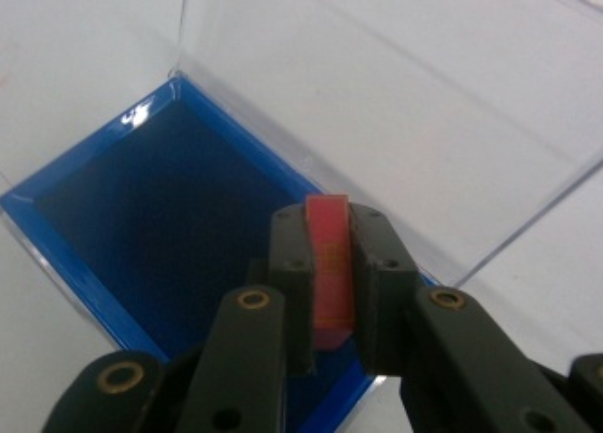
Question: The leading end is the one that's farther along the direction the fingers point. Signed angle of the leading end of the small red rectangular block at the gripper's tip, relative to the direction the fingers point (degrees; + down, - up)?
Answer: -43

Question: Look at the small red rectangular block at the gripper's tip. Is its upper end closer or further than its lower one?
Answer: Further.

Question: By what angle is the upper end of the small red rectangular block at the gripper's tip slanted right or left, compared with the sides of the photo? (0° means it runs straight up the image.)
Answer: Left by 5°.

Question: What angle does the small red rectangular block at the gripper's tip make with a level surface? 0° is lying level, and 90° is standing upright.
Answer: 6°.

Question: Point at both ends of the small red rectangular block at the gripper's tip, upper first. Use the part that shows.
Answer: (326, 194) and (340, 348)

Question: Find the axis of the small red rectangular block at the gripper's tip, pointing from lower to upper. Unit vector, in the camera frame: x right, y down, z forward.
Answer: [-0.04, -0.86, 0.50]

